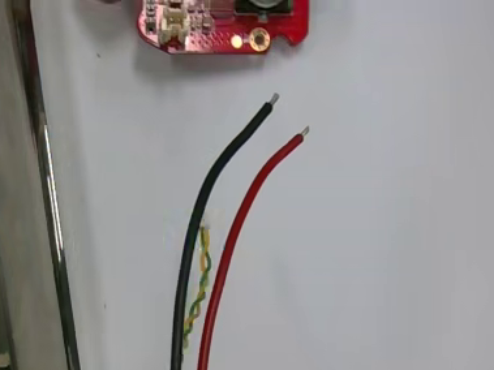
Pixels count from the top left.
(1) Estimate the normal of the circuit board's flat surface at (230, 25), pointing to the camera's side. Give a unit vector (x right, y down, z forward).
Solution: x=0.22, y=-0.03, z=-0.97
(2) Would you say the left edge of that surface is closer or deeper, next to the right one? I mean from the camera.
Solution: closer
